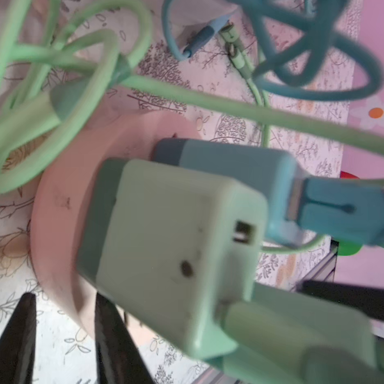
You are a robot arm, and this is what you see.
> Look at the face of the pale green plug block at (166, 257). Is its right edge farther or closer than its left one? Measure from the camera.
closer
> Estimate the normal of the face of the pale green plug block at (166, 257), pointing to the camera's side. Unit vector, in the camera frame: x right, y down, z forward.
(-0.47, -0.16, -0.87)
